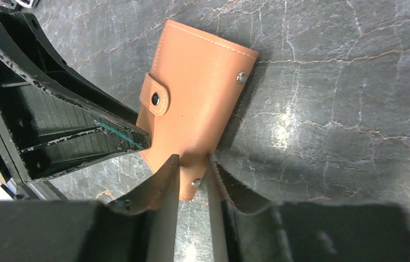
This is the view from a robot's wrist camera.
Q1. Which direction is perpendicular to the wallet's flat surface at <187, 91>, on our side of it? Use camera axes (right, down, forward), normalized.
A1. (-0.66, 0.07, -0.75)

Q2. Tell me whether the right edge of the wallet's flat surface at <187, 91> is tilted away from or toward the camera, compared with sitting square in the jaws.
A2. toward the camera

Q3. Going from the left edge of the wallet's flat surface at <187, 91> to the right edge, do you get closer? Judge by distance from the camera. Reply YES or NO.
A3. YES

